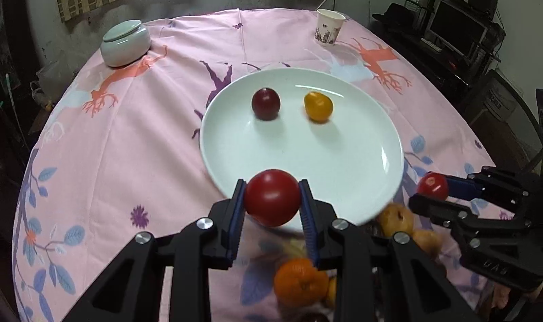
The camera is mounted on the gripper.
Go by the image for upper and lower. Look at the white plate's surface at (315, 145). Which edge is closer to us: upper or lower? Lower.
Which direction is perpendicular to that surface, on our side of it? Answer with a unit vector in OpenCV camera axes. x=0.06, y=-0.52, z=-0.85
